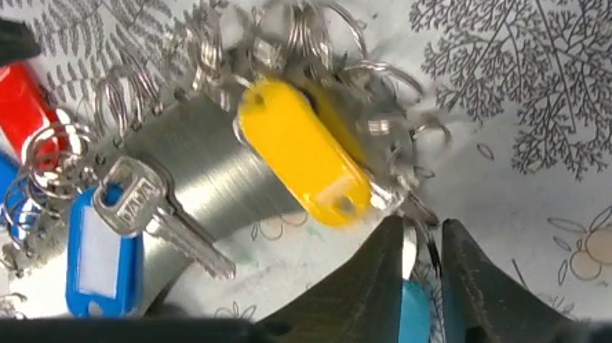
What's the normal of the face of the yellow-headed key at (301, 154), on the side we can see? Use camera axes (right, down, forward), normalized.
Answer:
x=-0.45, y=0.16, z=-0.88
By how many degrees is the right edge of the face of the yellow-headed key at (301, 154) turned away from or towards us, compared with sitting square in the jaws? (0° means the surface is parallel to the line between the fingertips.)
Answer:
towards us by 14°
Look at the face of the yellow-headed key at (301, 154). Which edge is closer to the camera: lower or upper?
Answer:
the upper edge
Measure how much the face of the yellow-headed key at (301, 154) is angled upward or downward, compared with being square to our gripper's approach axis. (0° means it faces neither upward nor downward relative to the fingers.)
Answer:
upward by 41°
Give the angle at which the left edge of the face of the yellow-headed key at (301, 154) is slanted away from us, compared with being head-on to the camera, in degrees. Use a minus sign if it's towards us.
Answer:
28
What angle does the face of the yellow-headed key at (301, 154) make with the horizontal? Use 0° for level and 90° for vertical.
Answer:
2°
